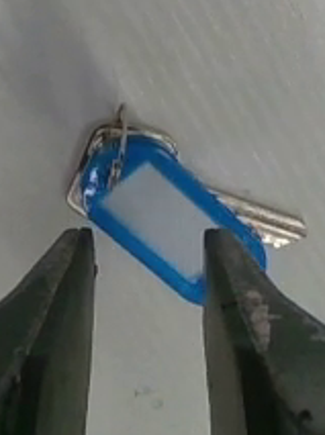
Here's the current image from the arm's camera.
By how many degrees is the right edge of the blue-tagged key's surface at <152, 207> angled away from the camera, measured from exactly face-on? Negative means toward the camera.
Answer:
5
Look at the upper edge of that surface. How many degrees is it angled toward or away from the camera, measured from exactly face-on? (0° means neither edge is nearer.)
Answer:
Toward by 29°
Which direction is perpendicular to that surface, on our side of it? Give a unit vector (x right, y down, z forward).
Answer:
x=0.08, y=0.49, z=-0.87
